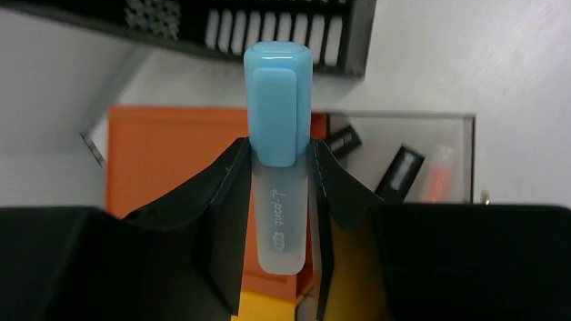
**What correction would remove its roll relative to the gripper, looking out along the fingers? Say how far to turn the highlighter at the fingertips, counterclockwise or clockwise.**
turn it 2 degrees counterclockwise

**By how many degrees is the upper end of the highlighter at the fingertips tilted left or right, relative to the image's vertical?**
0 degrees

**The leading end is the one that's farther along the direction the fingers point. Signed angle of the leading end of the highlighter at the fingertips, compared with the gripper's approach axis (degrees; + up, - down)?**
68

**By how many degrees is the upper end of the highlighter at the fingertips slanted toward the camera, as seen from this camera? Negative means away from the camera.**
40

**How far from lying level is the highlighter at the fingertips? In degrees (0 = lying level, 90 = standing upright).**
27 degrees

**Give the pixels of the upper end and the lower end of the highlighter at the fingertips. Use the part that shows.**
[281, 42] and [279, 274]

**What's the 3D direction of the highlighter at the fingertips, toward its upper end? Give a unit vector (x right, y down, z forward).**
[0.01, -0.80, -0.60]

